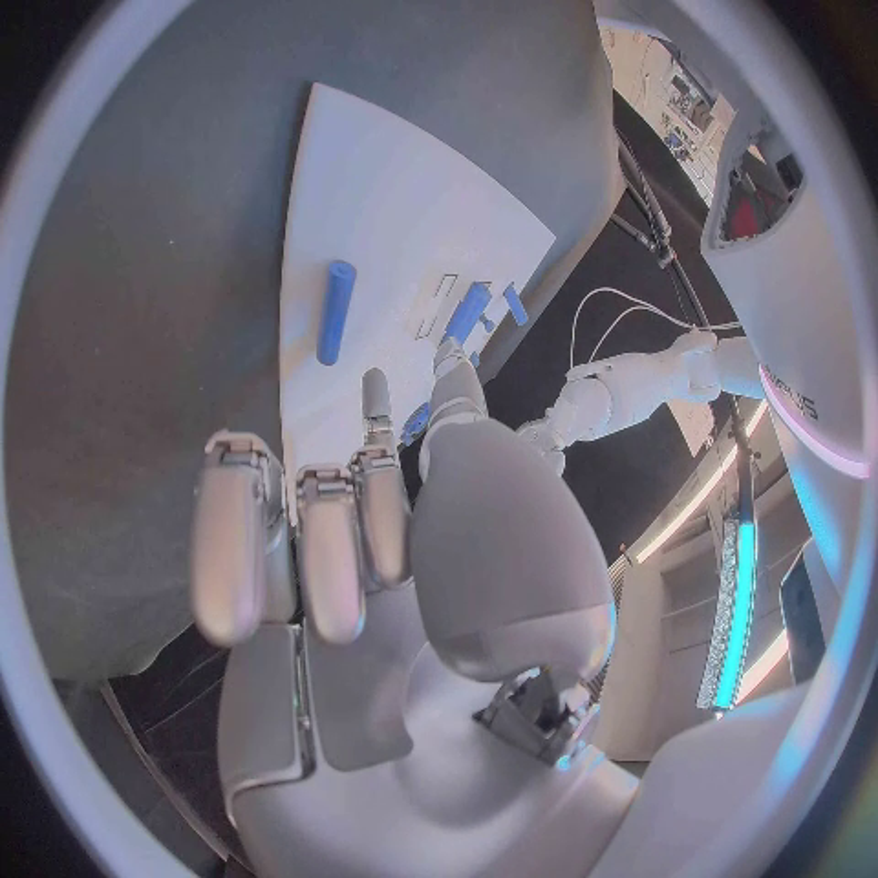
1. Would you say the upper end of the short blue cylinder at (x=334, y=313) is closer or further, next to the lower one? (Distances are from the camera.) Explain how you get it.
Ends: upper (x=344, y=261); lower (x=326, y=365)
Axis, lower to upper (right, down, forward): (0.45, -0.54, -0.71)
Result: closer
